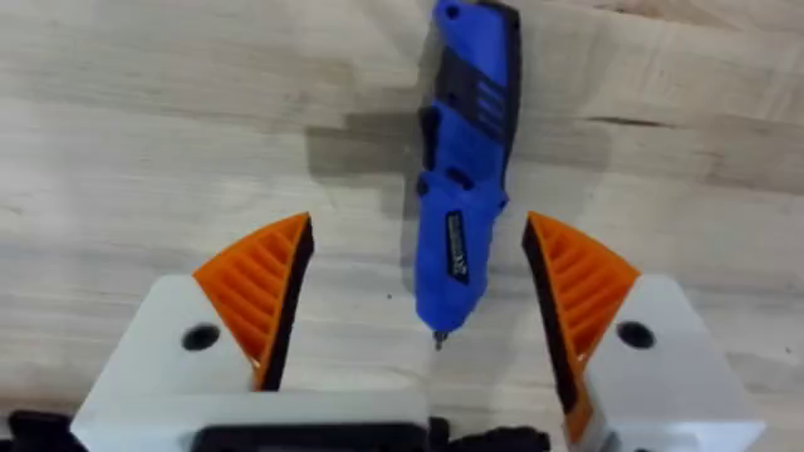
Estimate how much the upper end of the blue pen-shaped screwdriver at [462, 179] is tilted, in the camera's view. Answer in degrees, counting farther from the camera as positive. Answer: -20
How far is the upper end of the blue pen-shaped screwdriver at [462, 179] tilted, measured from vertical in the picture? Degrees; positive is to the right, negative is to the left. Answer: 8
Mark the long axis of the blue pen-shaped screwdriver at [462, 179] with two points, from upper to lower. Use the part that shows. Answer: [487, 0] and [439, 346]
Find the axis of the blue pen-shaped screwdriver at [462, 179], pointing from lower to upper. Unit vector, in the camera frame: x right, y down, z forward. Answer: (0.08, -0.91, -0.41)
